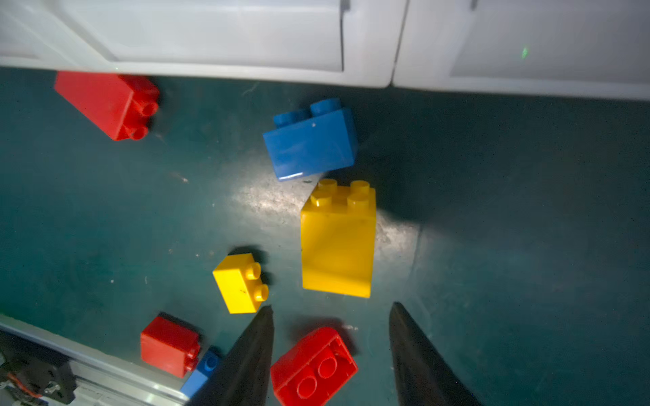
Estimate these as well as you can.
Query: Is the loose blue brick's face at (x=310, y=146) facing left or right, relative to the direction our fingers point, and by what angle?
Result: 10° left.
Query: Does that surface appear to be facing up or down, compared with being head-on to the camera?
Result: Down.
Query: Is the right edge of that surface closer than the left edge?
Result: Yes.
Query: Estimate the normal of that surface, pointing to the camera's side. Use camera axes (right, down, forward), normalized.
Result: [-0.15, 0.37, -0.92]
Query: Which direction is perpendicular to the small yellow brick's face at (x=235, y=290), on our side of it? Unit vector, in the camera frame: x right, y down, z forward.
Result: [-0.15, 0.41, -0.90]
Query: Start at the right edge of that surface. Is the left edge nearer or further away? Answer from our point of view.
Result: Further away.
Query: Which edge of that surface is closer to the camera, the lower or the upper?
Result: The upper edge.
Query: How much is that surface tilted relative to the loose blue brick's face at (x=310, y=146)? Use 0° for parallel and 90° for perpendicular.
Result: 3°.
